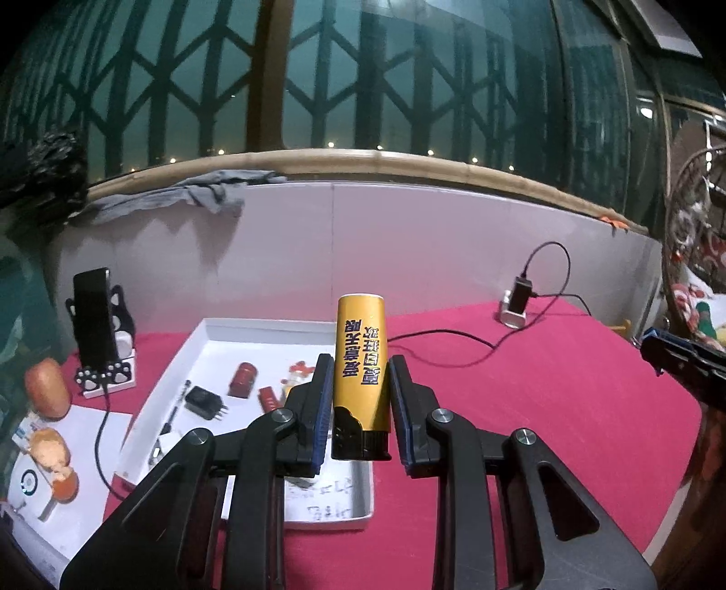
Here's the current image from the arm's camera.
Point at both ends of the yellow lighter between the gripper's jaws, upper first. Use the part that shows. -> [358, 293] and [364, 460]
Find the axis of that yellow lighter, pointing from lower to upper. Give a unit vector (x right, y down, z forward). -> (-0.04, -0.82, 0.56)
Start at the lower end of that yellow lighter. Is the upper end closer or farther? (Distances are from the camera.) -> farther
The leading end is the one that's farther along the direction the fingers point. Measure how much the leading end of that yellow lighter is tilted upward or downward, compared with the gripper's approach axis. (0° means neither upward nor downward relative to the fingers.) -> up by 41°
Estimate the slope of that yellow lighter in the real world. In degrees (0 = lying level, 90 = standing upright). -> 29°
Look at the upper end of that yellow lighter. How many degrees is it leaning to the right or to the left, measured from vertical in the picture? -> left by 2°
